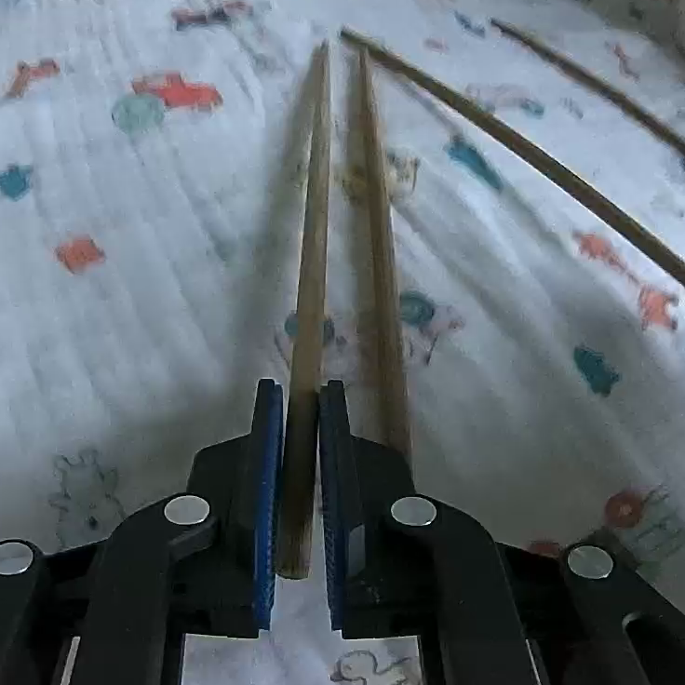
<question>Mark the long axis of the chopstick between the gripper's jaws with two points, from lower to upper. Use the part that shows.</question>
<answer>(292, 579) and (326, 43)</answer>
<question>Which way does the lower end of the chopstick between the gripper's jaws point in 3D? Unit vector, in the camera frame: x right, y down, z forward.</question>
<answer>x=-0.01, y=0.79, z=-0.61</answer>
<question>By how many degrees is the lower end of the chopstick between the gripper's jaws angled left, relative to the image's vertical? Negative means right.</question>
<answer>4</answer>
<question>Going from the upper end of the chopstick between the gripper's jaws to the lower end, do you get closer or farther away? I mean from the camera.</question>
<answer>Closer.</answer>
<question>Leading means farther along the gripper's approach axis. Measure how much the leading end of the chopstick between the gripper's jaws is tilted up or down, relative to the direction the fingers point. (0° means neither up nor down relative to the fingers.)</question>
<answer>28 degrees up.</answer>
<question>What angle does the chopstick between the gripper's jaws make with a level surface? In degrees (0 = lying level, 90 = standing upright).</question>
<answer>3 degrees.</answer>
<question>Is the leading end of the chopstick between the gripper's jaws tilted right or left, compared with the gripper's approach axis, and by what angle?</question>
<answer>4 degrees right.</answer>
